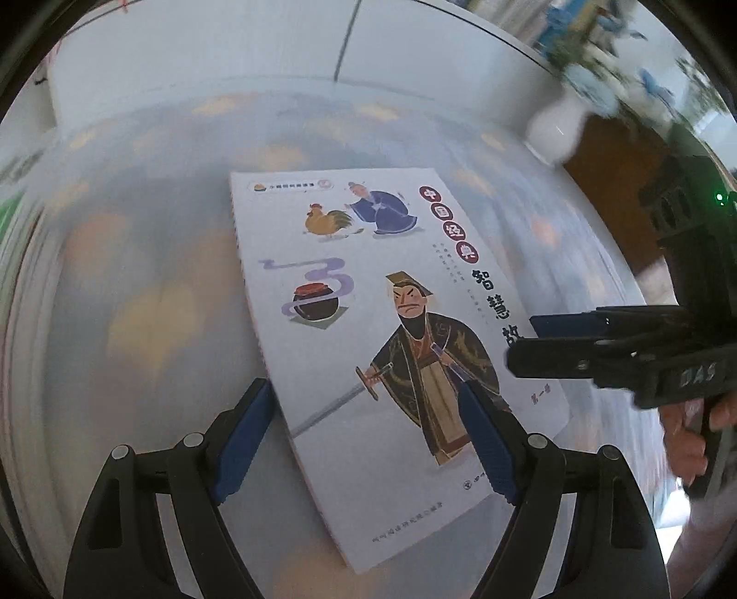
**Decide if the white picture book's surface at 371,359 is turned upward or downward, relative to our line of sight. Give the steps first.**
Normal (right, down, forward): [0.28, -0.48, -0.83]
Result: up

